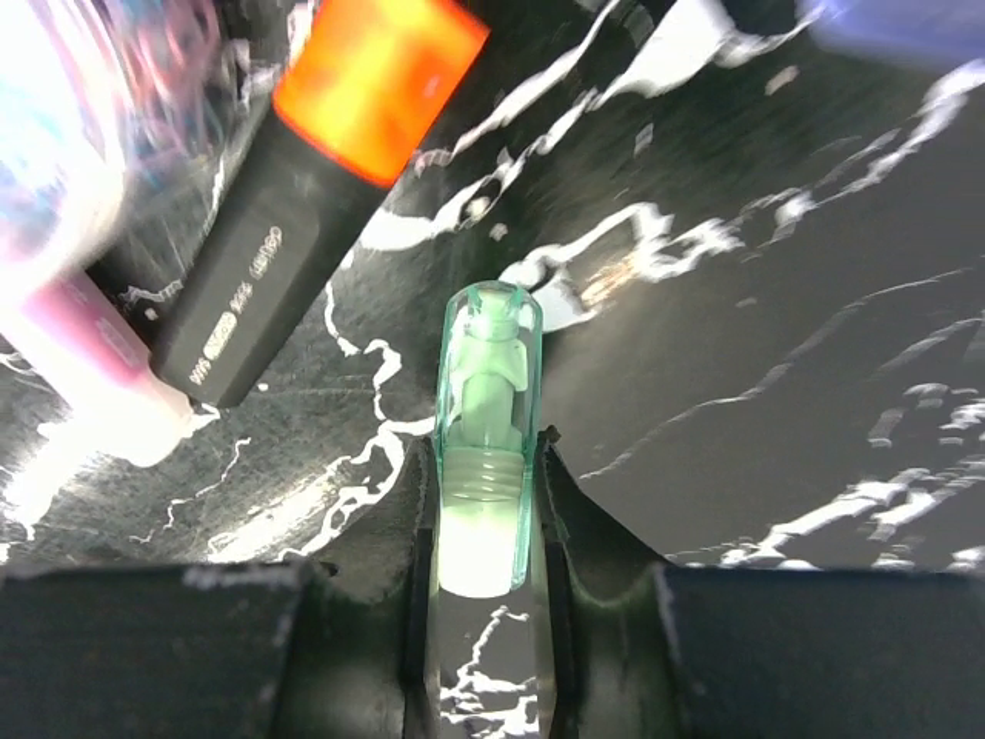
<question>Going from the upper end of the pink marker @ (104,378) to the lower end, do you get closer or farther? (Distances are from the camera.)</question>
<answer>farther</answer>
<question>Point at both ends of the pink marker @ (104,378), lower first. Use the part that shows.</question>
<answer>(168,455) and (32,292)</answer>
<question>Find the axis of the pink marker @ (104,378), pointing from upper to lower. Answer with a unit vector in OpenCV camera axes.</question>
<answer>(0.35, 0.80, 0.49)</answer>
